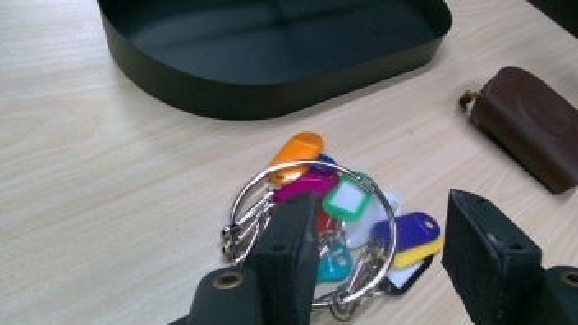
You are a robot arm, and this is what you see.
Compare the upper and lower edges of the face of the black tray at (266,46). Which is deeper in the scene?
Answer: upper
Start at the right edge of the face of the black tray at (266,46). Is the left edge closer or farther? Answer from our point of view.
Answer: closer
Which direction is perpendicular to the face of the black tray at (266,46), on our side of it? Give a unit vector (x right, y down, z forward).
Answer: [0.18, -0.59, -0.78]
